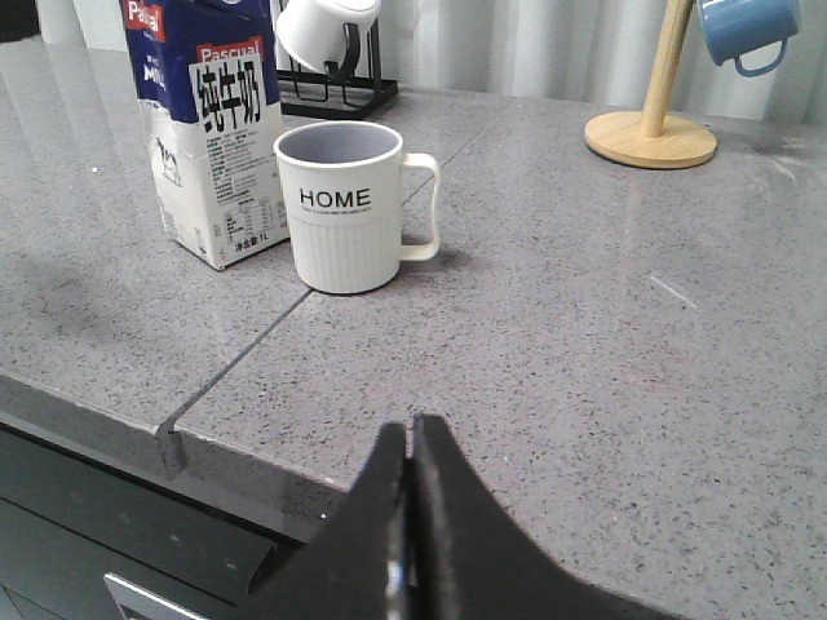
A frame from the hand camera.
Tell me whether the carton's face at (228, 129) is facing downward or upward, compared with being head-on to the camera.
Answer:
Down.
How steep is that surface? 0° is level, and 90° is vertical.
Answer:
86 degrees.
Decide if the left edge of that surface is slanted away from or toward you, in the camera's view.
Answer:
Toward.
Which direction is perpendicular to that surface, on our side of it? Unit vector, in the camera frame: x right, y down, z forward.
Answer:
(0.70, 0.46, -0.54)
